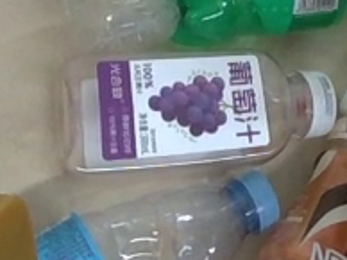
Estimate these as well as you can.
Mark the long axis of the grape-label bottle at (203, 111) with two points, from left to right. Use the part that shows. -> (65, 120) and (336, 103)
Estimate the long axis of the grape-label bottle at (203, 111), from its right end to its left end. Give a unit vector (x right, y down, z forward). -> [-0.95, 0.05, -0.31]
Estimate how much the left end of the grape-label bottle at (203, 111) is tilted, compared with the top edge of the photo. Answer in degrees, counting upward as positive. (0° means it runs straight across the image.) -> -4
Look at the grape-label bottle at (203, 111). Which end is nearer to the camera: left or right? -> The left end
